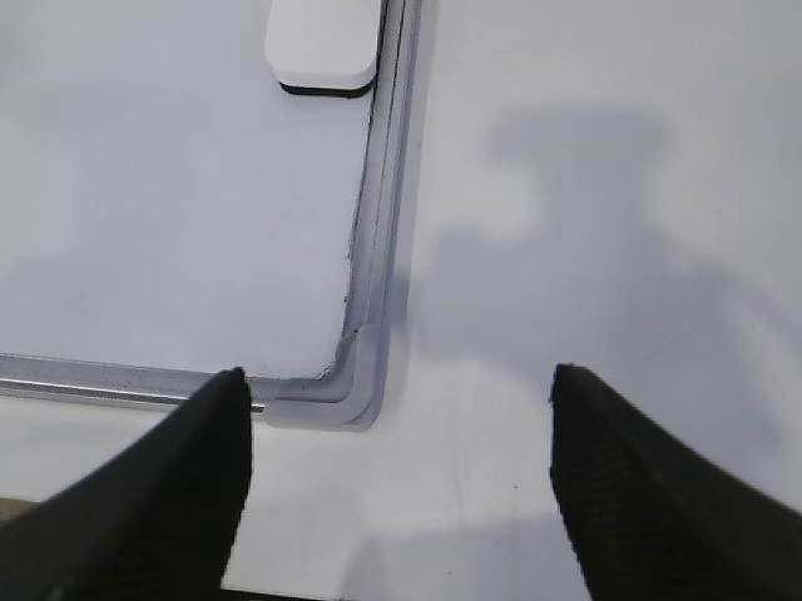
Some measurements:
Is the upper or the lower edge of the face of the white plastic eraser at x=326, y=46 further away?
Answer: The upper edge
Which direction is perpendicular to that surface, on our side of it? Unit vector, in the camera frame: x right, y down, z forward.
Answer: (-0.03, -0.27, -0.96)
